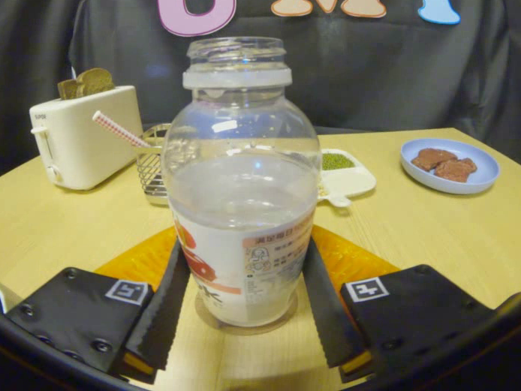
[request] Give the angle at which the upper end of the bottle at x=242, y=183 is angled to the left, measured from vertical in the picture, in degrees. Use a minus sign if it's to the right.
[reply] 3
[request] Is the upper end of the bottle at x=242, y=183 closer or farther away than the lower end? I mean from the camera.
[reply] closer
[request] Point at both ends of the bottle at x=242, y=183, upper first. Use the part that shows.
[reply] x=236, y=37 and x=253, y=325
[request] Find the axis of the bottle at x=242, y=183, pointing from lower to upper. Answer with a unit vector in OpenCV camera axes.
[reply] [-0.03, -0.94, -0.34]
